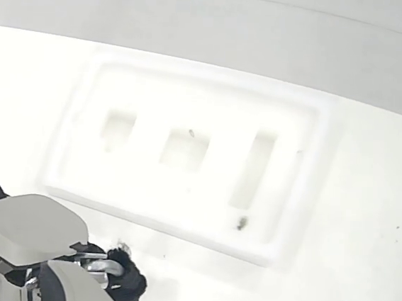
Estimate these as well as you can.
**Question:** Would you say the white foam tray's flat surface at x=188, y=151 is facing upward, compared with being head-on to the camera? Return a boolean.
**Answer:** true

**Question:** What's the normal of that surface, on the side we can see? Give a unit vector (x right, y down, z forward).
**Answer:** [0.13, -0.42, -0.90]

